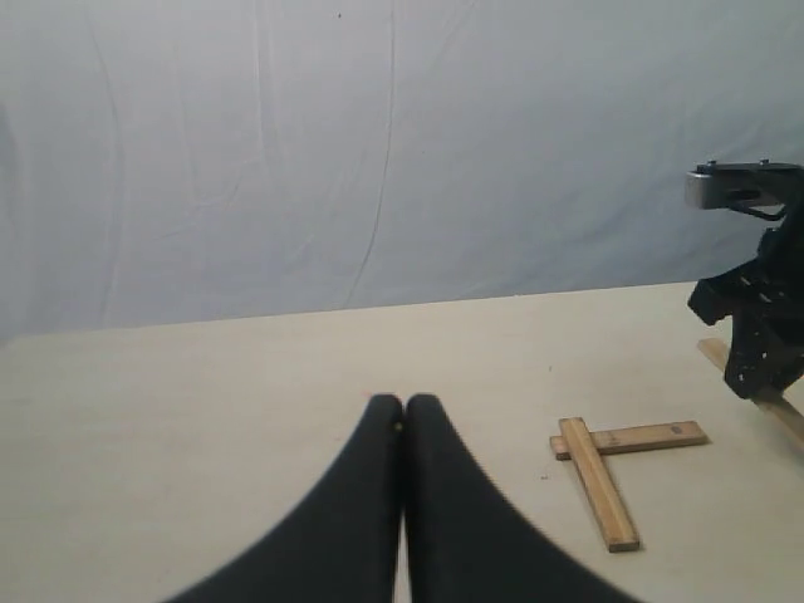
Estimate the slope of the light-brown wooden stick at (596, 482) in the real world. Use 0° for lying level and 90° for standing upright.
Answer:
5 degrees
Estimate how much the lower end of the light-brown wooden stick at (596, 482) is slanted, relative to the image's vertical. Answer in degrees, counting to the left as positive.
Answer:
-23
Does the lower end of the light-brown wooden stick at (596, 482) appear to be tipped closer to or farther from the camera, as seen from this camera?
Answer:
closer
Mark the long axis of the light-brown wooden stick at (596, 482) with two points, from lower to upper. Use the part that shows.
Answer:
(626, 552) and (569, 417)
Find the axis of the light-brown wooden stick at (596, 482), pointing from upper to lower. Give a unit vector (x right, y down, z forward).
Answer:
x=0.03, y=0.48, z=-0.88
